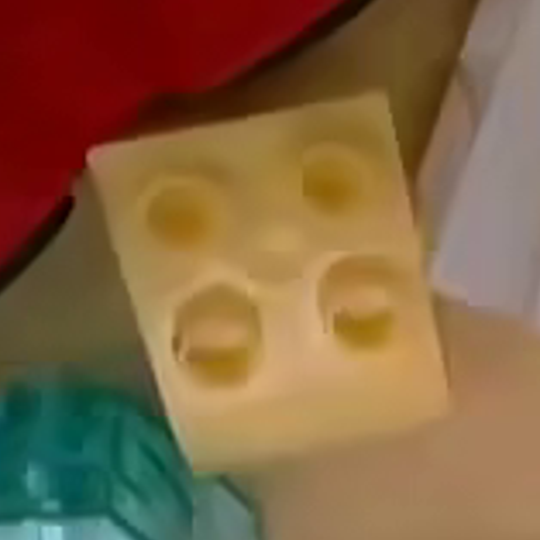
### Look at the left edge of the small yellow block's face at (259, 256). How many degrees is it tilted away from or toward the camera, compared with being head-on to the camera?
2° toward

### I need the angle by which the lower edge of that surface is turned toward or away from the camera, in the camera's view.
13° away

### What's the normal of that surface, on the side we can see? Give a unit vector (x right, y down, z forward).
[0.05, 0.24, -0.97]

